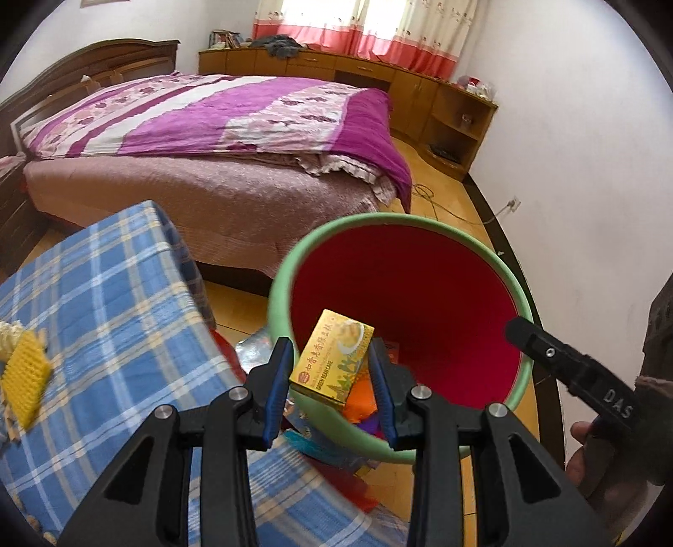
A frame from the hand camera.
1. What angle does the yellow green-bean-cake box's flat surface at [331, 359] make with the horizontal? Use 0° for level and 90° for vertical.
6°
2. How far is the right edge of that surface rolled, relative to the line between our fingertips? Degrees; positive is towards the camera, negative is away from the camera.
-6
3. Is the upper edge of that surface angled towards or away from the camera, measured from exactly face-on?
away
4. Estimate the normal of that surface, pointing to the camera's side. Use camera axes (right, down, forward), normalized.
(0.13, -0.61, -0.78)
